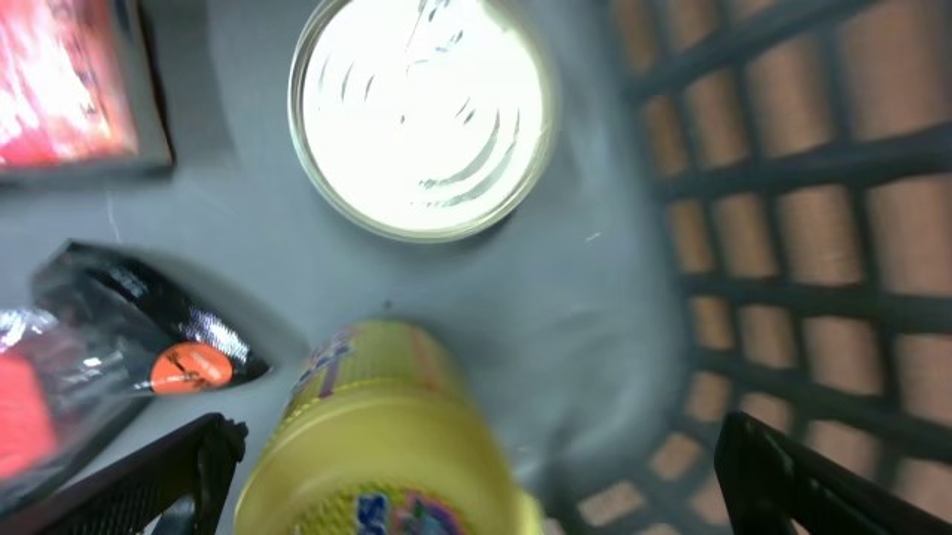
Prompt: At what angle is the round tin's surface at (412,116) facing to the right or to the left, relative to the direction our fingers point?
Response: to the right by 10°

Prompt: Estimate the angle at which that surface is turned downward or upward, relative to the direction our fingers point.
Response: upward by 17°

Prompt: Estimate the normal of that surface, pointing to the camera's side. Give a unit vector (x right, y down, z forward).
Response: [0.17, 0.16, -0.97]

